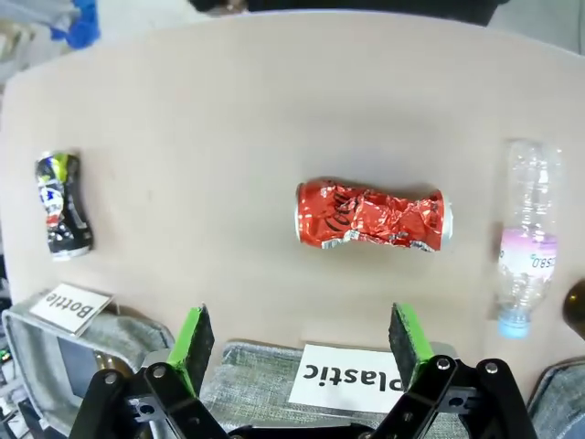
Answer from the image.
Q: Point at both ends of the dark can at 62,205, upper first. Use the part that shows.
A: 53,153 and 75,257
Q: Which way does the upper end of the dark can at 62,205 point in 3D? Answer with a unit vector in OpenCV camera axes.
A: (-0.20, -0.97, -0.14)
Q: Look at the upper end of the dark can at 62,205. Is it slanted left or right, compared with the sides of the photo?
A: left
